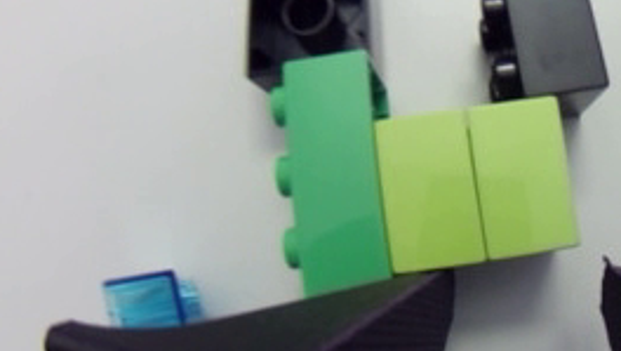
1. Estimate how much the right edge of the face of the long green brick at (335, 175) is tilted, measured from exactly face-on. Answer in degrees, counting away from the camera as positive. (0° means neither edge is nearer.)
-16
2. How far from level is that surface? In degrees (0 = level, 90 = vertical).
2 degrees.
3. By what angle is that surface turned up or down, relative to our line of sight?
7 degrees up.
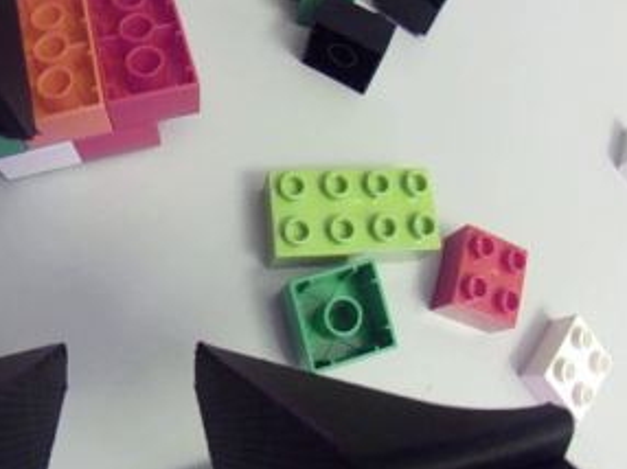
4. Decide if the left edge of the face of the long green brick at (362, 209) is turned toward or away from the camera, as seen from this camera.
Toward the camera.
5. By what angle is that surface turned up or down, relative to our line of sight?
20 degrees up.
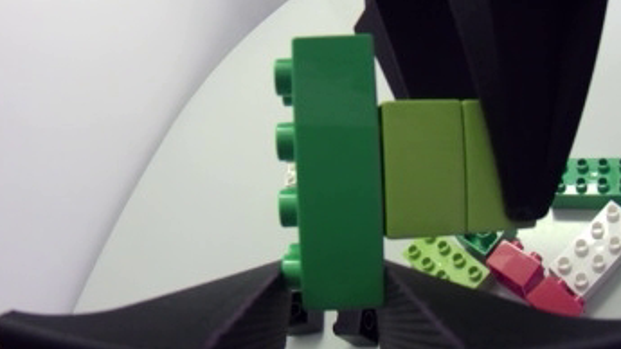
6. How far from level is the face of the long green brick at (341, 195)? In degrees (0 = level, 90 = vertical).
53 degrees.
